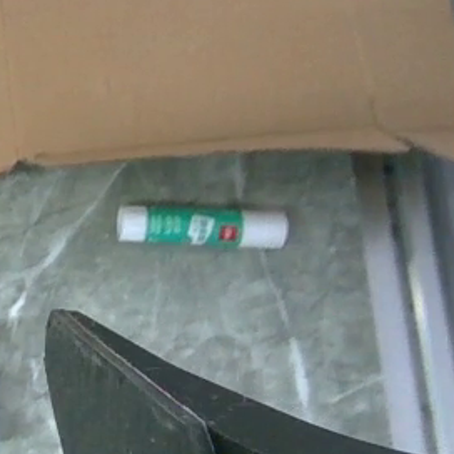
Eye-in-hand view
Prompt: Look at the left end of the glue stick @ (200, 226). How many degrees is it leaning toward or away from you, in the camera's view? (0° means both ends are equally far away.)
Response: 13° toward.

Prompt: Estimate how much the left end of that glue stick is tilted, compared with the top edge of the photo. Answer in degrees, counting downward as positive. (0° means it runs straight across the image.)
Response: -3

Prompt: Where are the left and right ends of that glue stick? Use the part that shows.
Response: (117, 222) and (290, 231)

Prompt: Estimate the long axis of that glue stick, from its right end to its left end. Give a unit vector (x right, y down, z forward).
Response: x=-0.97, y=-0.06, z=-0.25

